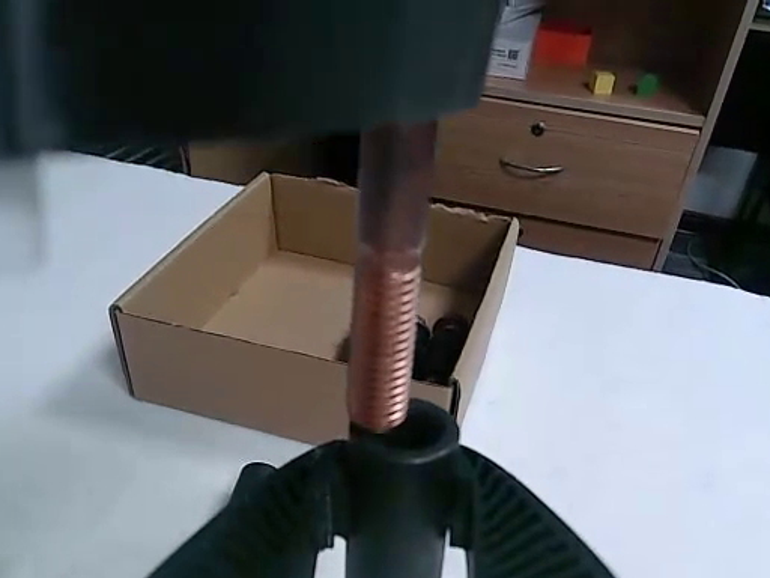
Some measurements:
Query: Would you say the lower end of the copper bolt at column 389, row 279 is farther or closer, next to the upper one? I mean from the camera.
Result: farther
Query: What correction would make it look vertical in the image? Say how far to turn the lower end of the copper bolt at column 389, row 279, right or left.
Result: turn it 5° right
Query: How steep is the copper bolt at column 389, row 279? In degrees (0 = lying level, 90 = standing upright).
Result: 82°
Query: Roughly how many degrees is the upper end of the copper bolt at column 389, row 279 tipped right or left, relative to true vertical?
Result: 2° right
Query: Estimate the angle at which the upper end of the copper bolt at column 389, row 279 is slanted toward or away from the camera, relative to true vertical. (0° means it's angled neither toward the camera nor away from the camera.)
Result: 7° away
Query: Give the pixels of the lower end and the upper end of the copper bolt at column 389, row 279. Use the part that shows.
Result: column 375, row 431 and column 403, row 119
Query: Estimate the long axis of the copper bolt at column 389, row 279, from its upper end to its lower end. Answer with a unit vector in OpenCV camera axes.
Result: [-0.08, 0.89, 0.44]
